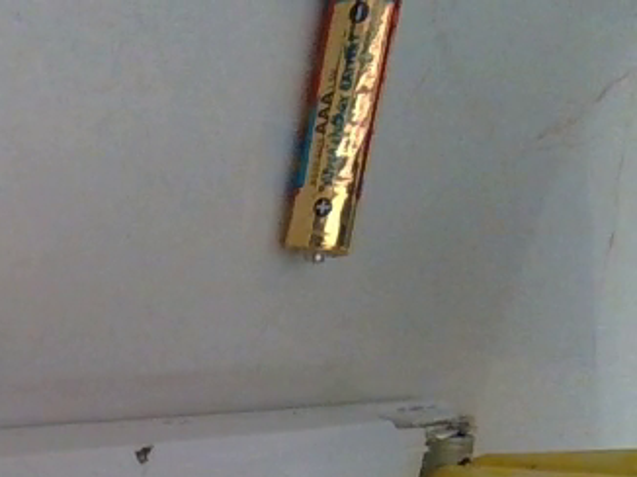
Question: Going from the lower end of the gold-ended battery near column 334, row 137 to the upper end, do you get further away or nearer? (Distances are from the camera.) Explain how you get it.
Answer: Ends: upper column 357, row 0; lower column 315, row 259
Axis, lower to upper (right, down, forward): x=0.11, y=-0.99, z=0.11
Result: Further away

